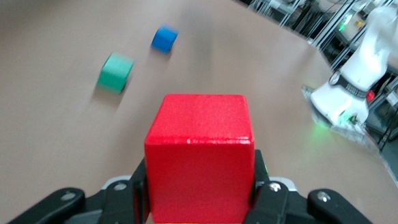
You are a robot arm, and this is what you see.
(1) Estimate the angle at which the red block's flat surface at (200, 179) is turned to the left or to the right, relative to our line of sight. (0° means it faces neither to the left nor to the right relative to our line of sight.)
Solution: Left by 5°
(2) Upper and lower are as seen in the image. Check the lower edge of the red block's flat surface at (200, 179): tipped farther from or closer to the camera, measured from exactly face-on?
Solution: Farther
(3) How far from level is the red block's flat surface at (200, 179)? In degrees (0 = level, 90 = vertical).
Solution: 74°
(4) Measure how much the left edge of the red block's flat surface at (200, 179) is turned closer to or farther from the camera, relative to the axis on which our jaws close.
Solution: 0°
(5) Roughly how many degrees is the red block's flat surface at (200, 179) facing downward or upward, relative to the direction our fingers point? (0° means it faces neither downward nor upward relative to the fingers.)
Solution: Down by 9°
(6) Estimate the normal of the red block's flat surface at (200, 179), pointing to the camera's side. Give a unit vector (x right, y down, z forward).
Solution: x=-0.08, y=0.41, z=-0.91
